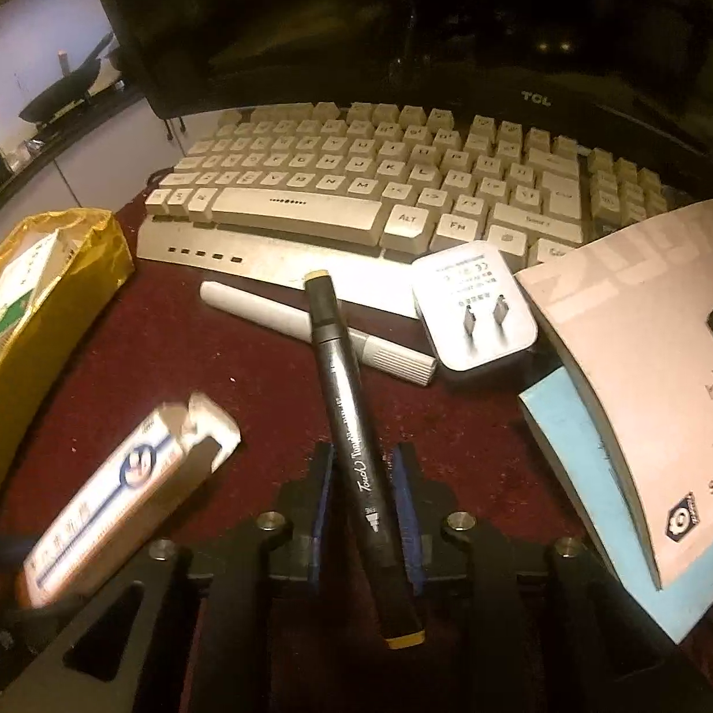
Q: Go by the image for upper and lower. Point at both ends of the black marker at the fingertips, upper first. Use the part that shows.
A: 316,271 and 406,647
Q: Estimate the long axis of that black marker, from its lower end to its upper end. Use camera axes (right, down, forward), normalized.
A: [-0.22, -0.86, 0.45]
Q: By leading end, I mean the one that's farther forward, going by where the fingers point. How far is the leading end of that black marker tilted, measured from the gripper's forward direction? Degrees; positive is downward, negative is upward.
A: -48
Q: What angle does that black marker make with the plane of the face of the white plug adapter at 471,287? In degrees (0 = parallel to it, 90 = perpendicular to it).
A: 7°
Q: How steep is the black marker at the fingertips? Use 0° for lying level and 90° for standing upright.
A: 6°
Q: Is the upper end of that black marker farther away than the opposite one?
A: yes
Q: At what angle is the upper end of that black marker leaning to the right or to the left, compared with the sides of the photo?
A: 13° to the left
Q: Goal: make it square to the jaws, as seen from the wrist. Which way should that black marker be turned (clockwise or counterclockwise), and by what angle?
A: turn it 17° clockwise
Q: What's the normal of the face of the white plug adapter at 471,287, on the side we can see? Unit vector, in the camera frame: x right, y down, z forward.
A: [-0.23, -0.28, -0.93]
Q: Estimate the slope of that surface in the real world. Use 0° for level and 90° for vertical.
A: 17°
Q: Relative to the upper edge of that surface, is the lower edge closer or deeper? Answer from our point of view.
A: closer
